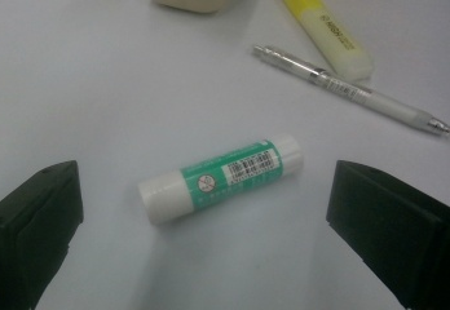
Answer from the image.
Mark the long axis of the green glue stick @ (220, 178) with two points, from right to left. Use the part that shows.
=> (299, 149) and (145, 206)
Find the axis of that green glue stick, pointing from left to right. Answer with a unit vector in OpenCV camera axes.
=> (0.90, -0.33, 0.29)
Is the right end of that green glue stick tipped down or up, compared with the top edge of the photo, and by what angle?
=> up by 20°
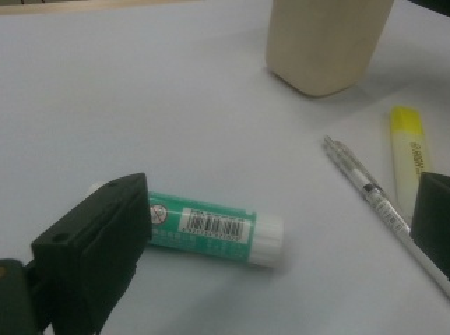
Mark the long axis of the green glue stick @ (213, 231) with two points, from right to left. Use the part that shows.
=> (282, 243) and (143, 217)
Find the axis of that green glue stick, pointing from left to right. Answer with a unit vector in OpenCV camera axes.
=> (0.98, 0.18, -0.09)
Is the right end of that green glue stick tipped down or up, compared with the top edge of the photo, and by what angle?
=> down by 11°
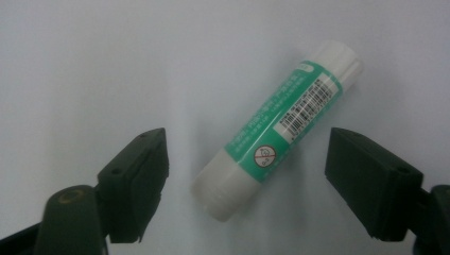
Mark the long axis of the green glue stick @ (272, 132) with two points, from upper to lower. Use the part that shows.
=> (347, 46) and (204, 209)
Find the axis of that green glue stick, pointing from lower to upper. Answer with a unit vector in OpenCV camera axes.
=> (0.66, -0.75, -0.05)
